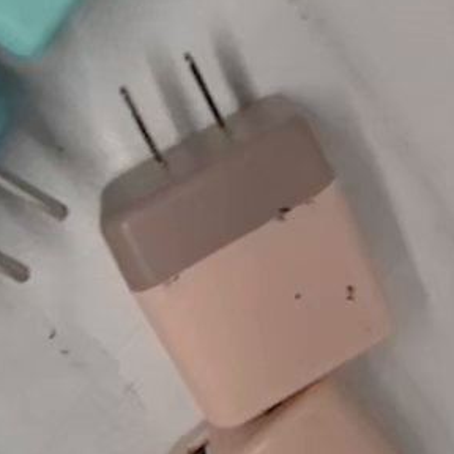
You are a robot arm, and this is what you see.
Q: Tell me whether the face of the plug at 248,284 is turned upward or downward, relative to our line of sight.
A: Downward
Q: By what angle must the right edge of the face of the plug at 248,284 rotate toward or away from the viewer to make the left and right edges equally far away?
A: Turn it toward the viewer by 6 deg
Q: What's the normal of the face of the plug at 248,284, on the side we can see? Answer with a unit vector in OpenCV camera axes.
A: (0.08, 0.29, -0.95)
